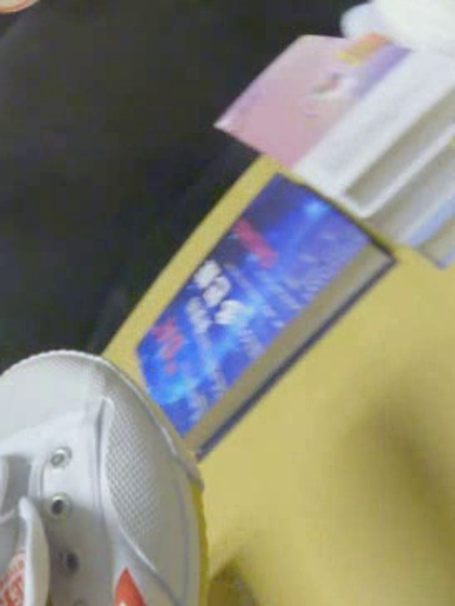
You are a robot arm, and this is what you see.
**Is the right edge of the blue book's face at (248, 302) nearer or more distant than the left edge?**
Nearer.

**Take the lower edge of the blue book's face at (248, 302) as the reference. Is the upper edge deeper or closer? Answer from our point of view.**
Deeper.

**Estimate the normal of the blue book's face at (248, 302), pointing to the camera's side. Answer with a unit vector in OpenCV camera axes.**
(-0.77, -0.38, -0.52)

